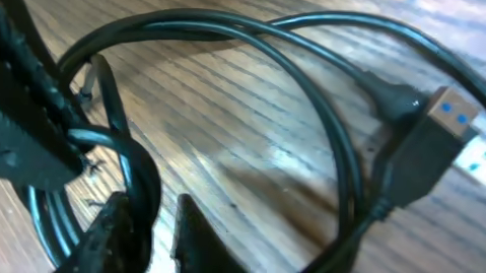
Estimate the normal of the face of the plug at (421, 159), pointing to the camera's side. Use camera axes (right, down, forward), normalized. [0.16, 0.02, -0.99]
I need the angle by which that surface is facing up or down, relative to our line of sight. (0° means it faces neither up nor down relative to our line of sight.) 4° down
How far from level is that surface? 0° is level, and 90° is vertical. 24°
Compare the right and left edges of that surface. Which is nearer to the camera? left
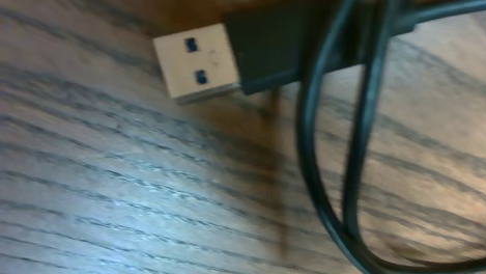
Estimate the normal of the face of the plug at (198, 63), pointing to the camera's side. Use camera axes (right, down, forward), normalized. [0.01, 0.36, -0.93]
